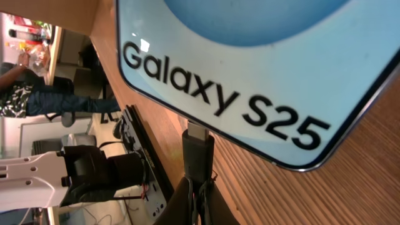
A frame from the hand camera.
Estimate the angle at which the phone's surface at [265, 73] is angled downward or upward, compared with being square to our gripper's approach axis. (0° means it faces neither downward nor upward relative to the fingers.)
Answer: 3° downward
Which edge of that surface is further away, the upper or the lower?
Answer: the lower edge
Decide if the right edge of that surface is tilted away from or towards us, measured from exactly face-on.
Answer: towards us
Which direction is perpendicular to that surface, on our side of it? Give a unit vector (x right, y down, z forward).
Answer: [-0.49, 0.40, -0.77]
